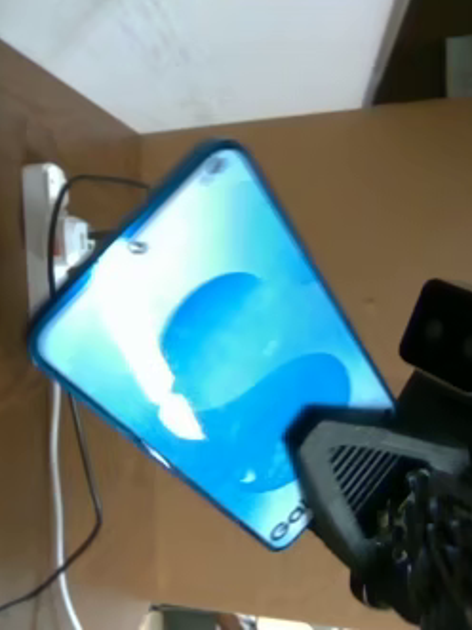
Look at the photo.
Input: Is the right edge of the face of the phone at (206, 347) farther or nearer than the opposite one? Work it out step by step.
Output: Normal (right, down, forward): (0.58, 0.42, -0.70)
Result: Farther
